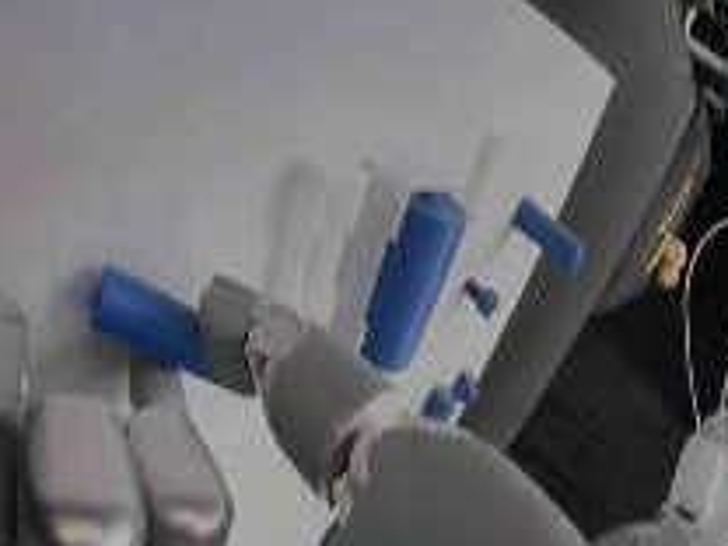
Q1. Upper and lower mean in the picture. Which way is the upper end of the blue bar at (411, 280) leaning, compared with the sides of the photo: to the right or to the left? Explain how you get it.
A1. Ends: upper (444, 193); lower (378, 366)
Result: right

